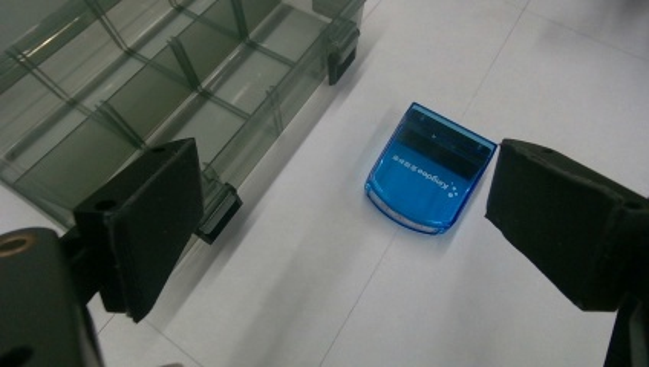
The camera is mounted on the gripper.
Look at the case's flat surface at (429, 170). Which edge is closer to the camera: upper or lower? Lower.
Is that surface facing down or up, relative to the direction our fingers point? Up.
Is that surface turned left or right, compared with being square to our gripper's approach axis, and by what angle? Right by 1°.
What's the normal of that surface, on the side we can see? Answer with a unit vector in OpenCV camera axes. [0.01, -0.38, -0.93]
